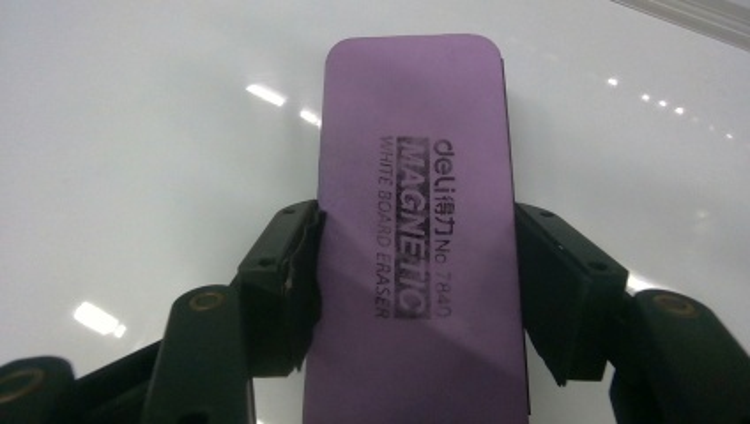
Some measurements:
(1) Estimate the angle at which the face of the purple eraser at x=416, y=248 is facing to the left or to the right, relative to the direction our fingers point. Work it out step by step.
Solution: Normal (right, down, forward): [-0.08, -0.25, -0.97]
Fingers: [-0.01, -0.31, 0.95]
Result: Left by 6 degrees
